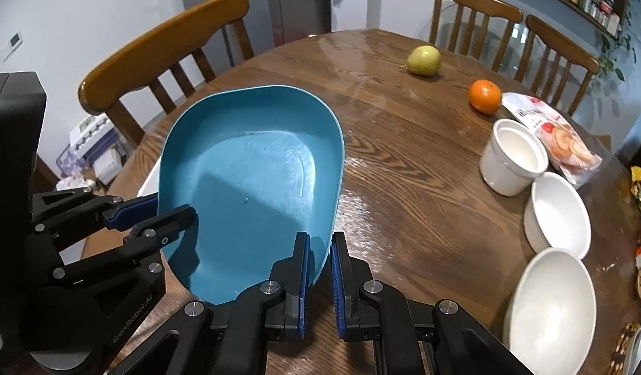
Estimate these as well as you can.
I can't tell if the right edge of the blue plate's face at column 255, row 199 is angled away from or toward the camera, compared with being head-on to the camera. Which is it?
Toward the camera.
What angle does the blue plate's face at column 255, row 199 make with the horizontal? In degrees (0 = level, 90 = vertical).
17°.
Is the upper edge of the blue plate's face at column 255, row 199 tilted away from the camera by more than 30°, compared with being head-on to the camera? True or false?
False.
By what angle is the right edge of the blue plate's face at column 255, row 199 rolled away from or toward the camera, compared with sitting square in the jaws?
8° toward the camera.
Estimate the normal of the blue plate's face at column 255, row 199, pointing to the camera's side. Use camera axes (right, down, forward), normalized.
(-0.12, -0.31, -0.94)
